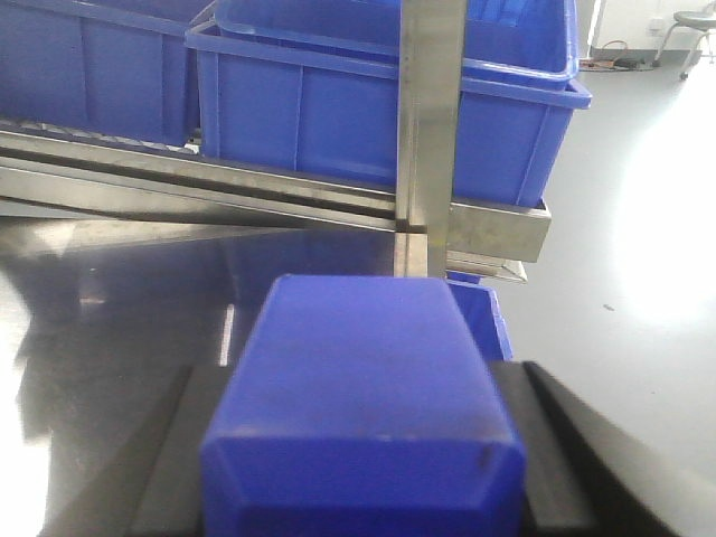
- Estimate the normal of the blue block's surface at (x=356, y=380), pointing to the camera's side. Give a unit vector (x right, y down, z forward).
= x=-0.03, y=-0.93, z=-0.38
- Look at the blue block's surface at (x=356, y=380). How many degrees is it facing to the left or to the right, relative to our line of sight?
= 3° to the left
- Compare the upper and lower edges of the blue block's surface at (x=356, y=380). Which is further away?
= the upper edge
